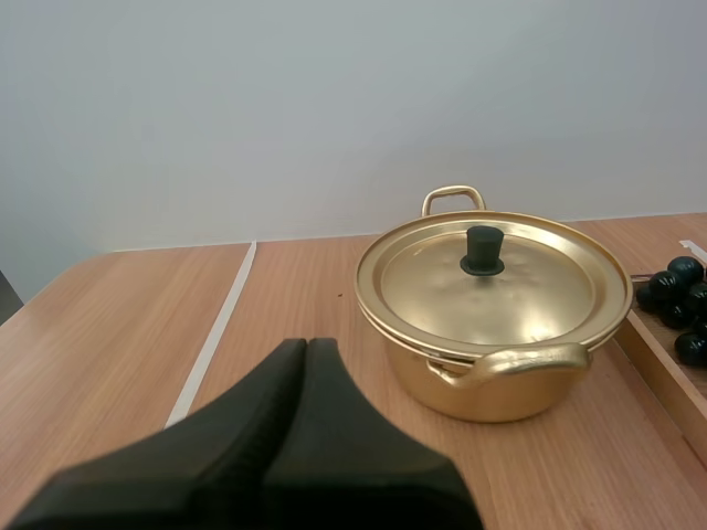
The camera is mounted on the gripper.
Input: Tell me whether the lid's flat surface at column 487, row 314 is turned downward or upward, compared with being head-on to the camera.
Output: upward
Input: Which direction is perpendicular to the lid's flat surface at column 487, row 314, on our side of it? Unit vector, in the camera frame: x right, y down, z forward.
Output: x=-0.07, y=-0.84, z=-0.54
